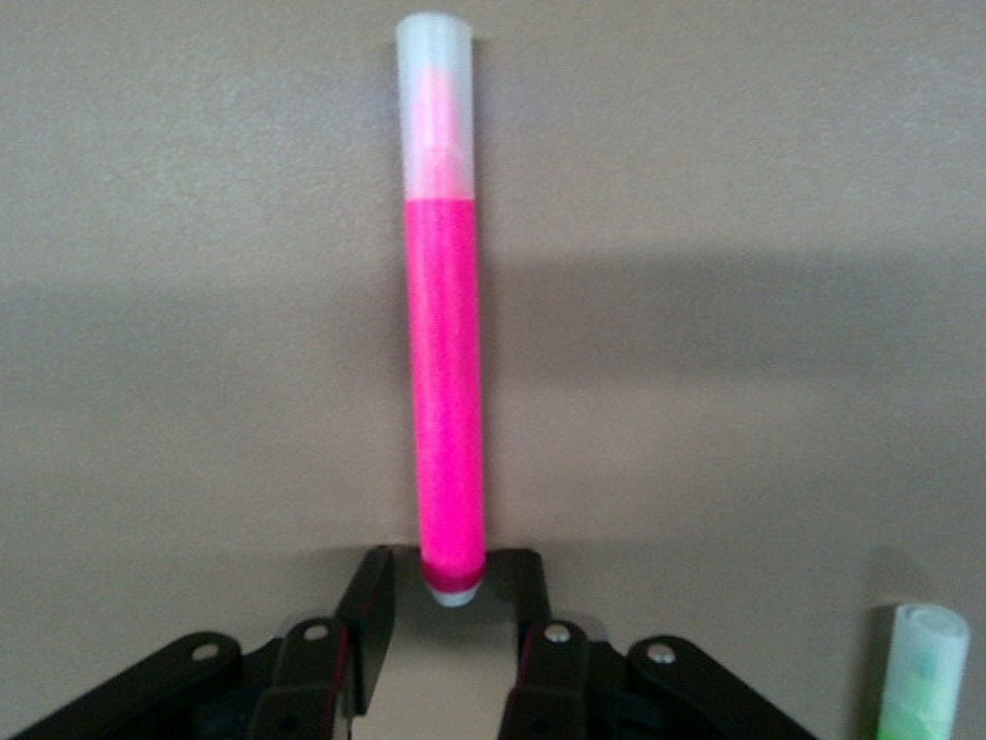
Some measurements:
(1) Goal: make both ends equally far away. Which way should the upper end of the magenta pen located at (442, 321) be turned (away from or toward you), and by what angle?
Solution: turn it away from me by 6 deg
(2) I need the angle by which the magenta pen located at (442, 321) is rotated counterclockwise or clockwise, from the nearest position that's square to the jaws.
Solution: CCW by 1 deg
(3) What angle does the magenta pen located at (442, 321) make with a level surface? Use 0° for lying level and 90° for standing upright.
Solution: 3 deg
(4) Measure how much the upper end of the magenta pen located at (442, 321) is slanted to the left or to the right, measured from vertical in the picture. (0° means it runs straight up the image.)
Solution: left by 2 deg
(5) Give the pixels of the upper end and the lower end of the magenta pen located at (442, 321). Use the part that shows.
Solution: (430, 13) and (454, 605)
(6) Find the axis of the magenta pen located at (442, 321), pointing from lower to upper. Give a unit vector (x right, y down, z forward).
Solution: (-0.03, -0.98, -0.17)
